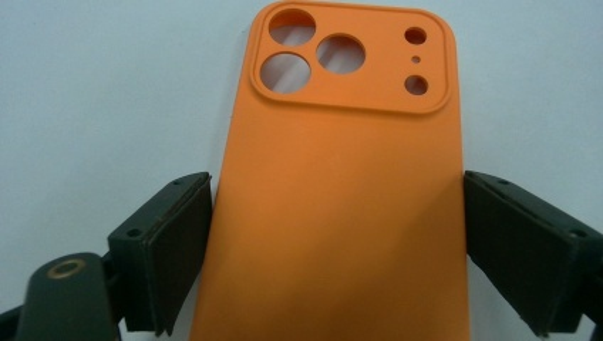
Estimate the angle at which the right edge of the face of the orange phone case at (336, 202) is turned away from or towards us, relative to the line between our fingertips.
1 degree towards
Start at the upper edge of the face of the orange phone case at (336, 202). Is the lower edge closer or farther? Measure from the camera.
closer
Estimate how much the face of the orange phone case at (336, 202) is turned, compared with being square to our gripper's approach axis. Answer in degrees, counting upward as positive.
34
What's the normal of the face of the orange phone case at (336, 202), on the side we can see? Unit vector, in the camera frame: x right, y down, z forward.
x=-0.01, y=-0.29, z=-0.96
